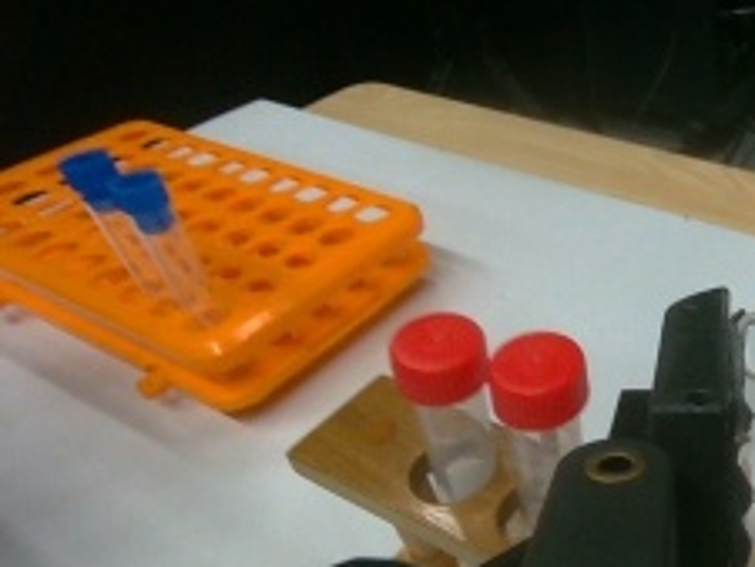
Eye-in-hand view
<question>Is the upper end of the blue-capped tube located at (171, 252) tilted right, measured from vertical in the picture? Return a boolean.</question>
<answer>False</answer>
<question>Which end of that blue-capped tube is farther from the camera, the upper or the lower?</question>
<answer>Lower.</answer>
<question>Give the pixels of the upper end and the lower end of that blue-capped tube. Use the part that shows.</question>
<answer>(129, 174) and (209, 324)</answer>
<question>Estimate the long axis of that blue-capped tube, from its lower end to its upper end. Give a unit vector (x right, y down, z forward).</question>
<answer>(-0.22, -0.79, -0.57)</answer>
